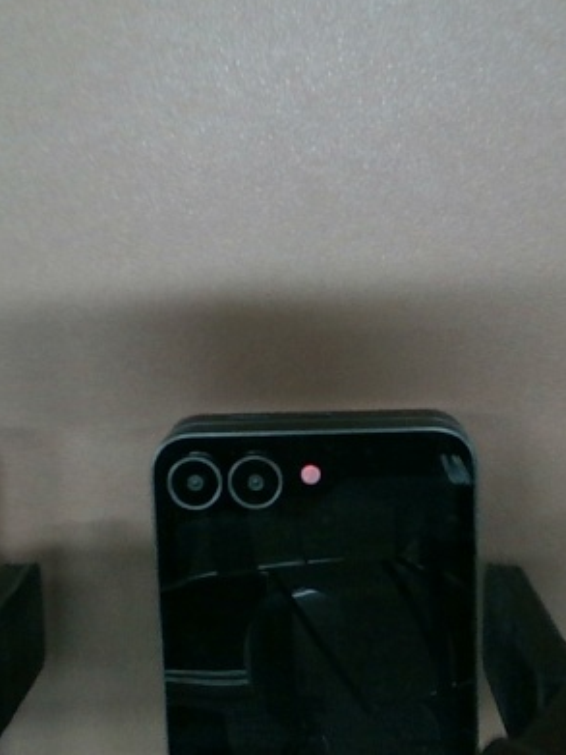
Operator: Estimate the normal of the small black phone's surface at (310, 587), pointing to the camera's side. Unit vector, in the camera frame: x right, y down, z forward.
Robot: [-0.05, 0.21, -0.98]
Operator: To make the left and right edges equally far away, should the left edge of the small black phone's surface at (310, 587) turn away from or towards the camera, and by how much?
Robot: Turn it 1 degree towards the camera
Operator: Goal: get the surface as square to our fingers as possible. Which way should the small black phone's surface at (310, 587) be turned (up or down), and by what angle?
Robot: Turn it 1 degree up
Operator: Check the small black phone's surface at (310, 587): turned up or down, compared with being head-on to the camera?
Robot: Down
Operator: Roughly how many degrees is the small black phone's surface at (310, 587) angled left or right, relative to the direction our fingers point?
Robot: 0 degrees
